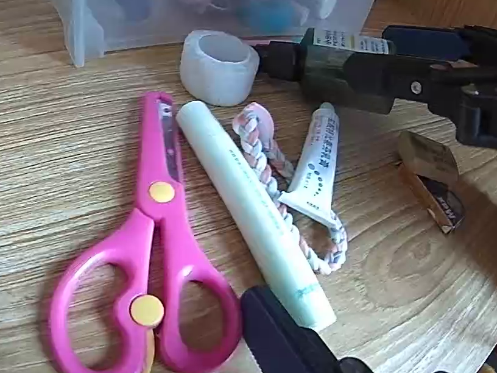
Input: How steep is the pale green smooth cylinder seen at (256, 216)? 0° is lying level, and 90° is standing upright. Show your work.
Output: Ends: upper (184, 105); lower (318, 332)
Axis, lower to upper (right, down, forward): x=-0.50, y=-0.77, z=0.40
Up: x=0.32, y=-0.61, z=-0.73
Result: 1 degree
